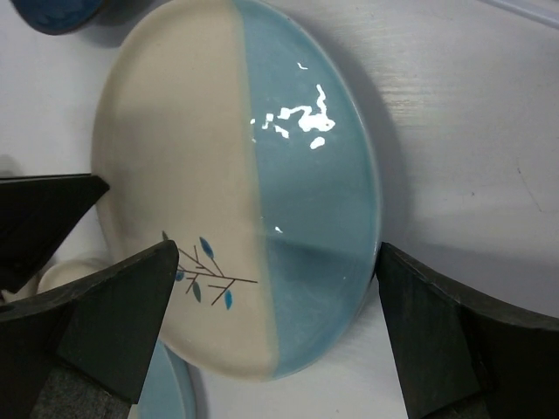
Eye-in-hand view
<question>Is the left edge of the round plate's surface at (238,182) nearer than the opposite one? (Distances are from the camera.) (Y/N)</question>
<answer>N</answer>
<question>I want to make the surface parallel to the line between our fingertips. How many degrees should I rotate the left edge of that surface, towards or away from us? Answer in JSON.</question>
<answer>{"turn": "towards", "degrees": 29}</answer>
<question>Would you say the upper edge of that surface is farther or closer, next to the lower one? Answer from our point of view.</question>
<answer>closer</answer>
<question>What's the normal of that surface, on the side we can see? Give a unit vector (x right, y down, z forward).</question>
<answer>[-0.52, 0.19, -0.83]</answer>
